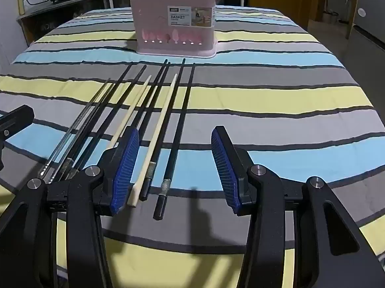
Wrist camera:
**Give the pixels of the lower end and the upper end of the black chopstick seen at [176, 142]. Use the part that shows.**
[156, 219] and [194, 64]

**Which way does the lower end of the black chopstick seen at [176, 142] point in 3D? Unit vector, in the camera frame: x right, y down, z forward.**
(-0.13, 0.79, -0.60)

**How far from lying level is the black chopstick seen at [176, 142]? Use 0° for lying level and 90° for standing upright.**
1 deg.

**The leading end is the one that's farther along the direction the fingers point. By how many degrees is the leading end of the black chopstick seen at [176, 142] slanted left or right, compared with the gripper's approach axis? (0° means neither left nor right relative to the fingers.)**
Right by 12 deg.

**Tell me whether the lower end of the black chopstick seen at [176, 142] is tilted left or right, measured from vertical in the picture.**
Left.

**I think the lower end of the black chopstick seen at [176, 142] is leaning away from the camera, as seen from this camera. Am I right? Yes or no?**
No.

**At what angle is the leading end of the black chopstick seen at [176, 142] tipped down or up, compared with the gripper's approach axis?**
Up by 21 deg.

